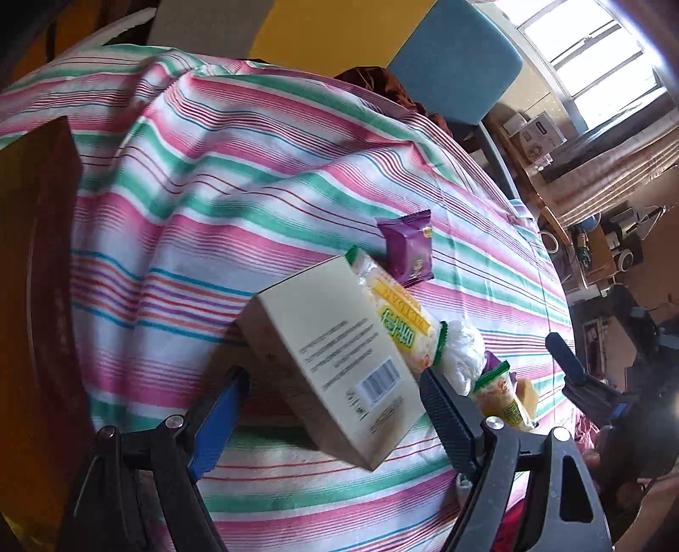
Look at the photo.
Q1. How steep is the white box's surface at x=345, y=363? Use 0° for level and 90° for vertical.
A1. 2°

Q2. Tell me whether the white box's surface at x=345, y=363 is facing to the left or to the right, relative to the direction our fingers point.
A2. Right

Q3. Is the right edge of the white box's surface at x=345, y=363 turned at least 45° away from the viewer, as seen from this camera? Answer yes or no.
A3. No

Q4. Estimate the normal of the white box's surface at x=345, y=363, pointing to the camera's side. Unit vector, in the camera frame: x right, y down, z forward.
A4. (0.50, -0.36, -0.78)

